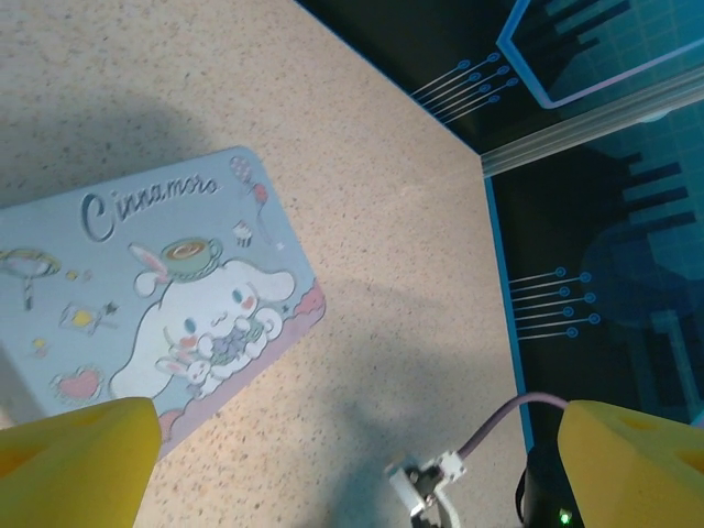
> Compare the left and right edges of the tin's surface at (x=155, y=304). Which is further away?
Right
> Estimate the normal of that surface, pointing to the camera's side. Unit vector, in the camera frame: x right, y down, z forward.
[0.76, -0.21, -0.62]
